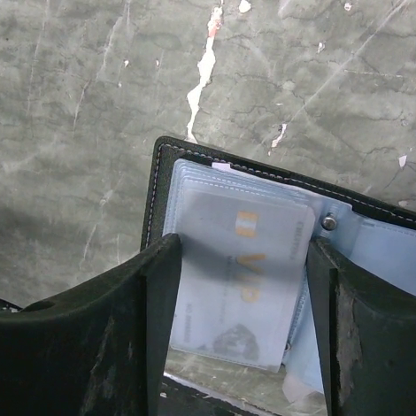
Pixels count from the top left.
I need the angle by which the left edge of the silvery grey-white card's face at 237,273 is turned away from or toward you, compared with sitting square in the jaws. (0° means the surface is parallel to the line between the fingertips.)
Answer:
9 deg away
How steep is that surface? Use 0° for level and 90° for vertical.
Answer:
2 deg
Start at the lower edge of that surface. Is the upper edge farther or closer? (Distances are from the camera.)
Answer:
closer
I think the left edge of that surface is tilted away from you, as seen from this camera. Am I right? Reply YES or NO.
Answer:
YES
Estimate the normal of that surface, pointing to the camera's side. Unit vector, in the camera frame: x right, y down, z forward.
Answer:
x=-0.29, y=0.40, z=-0.87
